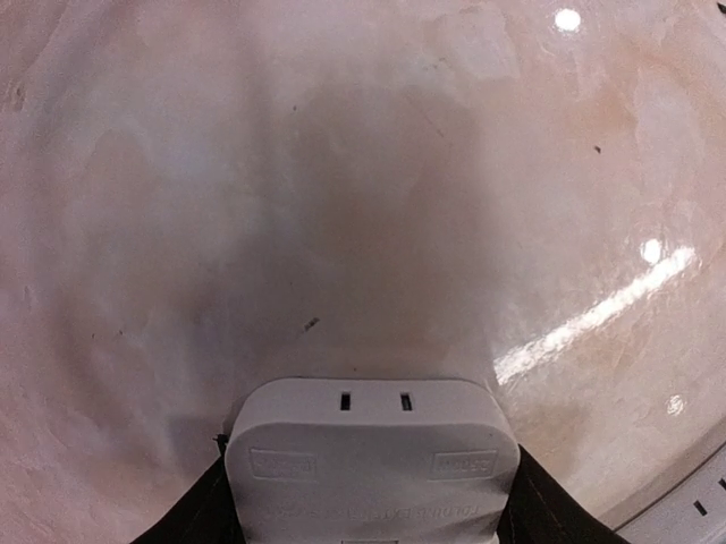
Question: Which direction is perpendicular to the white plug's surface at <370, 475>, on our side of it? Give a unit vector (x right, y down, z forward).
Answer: x=0.02, y=0.18, z=-0.98

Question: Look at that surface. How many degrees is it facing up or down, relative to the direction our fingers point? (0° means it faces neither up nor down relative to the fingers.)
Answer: Up by 16°.

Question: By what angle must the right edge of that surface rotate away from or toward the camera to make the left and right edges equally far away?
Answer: Turn it toward the camera by 2°.

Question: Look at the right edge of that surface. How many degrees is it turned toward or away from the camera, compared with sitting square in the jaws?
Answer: Away by 1°.

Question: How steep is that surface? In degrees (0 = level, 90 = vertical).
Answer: 6°.

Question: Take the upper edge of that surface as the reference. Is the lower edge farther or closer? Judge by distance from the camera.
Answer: Farther.

